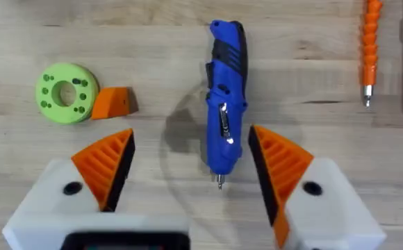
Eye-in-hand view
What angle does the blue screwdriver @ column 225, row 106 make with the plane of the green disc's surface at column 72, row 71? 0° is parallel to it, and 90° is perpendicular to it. 3°
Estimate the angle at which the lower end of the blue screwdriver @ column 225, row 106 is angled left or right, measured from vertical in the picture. left by 3°
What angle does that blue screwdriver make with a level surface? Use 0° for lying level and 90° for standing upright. 3°
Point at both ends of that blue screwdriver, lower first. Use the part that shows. column 221, row 189 and column 230, row 20
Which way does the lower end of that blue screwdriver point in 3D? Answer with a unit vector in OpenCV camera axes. [-0.05, 1.00, 0.05]
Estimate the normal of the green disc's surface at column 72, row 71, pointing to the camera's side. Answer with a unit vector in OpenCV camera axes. [-0.02, 0.10, -0.99]
